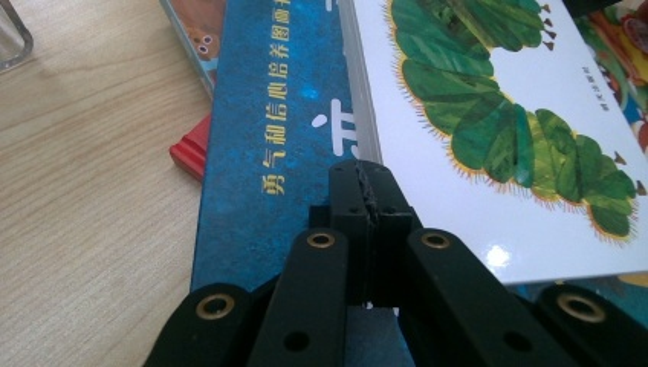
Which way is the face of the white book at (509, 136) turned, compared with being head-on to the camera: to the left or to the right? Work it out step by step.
Normal (right, down, forward): x=0.24, y=-0.38, z=-0.89
Result: right
